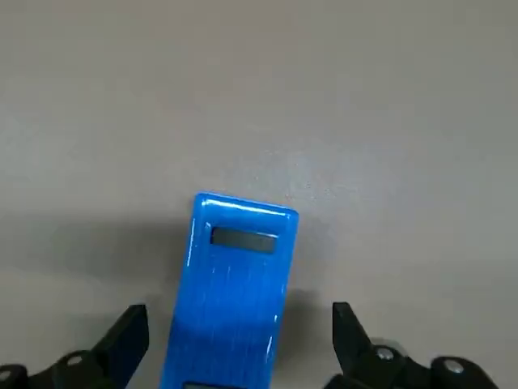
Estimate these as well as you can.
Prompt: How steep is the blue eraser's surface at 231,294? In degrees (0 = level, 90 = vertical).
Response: 2 deg

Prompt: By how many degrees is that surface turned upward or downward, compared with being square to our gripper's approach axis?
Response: upward by 8 deg

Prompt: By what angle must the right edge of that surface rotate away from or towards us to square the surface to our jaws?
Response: turn it towards us by 4 deg

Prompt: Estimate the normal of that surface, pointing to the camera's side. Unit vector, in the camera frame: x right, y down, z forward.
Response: x=0.06, y=-0.03, z=-1.00

